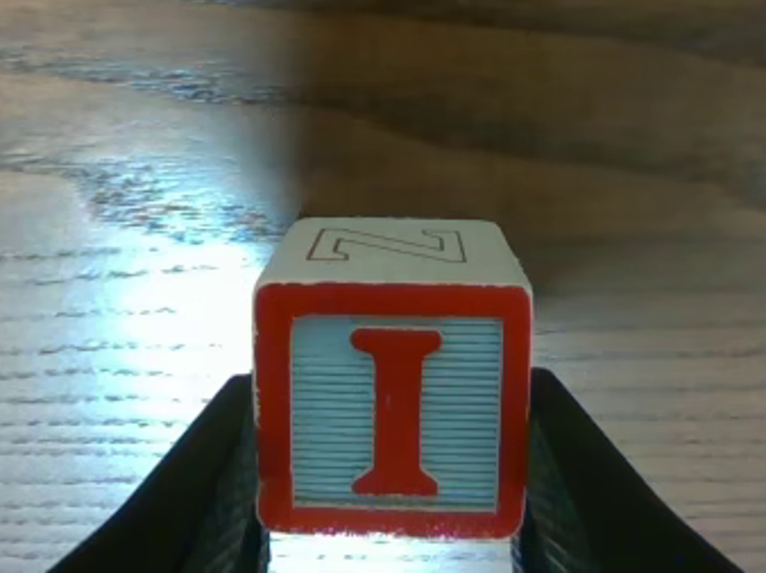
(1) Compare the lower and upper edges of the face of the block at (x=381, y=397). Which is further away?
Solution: Lower.
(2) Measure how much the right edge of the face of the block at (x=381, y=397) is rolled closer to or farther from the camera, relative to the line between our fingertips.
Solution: 1 degree closer.
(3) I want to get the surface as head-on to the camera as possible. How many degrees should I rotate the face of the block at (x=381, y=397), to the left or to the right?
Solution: Turn it 1 degree right.
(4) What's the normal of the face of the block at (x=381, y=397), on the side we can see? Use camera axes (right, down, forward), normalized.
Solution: x=-0.02, y=0.27, z=-0.96
